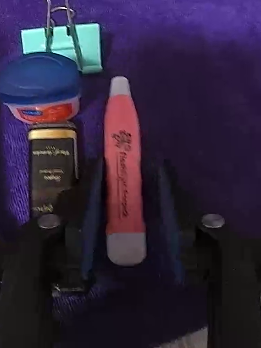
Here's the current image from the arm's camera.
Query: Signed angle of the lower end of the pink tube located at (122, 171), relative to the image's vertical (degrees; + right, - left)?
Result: 3
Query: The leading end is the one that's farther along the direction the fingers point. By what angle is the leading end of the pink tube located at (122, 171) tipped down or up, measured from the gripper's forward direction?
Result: up by 46°
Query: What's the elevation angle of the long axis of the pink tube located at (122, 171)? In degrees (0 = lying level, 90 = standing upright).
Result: 0°
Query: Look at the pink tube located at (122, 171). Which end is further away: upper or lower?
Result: upper
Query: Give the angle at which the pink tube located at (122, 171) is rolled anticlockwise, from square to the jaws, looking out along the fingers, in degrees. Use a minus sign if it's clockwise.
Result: 4
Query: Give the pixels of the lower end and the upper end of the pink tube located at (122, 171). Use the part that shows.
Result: (127, 265) and (118, 76)
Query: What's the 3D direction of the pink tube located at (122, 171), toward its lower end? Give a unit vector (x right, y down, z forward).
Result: (0.05, 0.97, -0.22)
